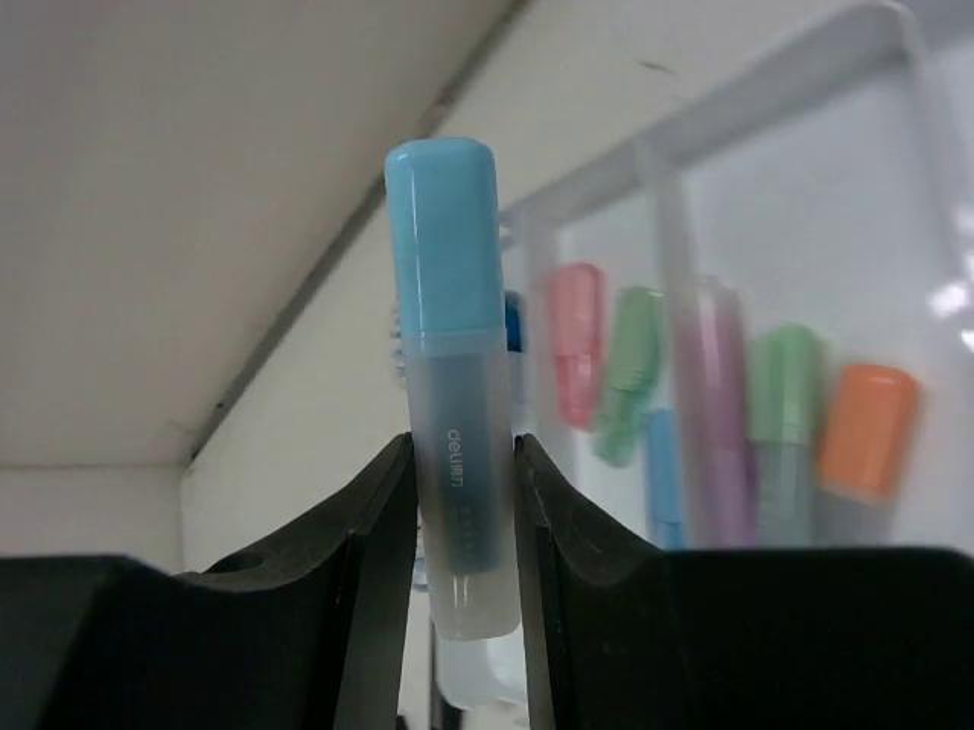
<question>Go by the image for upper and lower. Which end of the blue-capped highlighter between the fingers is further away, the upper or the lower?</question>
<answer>Lower.</answer>
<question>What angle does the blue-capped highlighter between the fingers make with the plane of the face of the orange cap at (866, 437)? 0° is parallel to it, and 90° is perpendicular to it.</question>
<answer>14°.</answer>
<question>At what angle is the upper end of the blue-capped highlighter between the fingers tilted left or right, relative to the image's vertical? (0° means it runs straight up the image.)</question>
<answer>5° left.</answer>
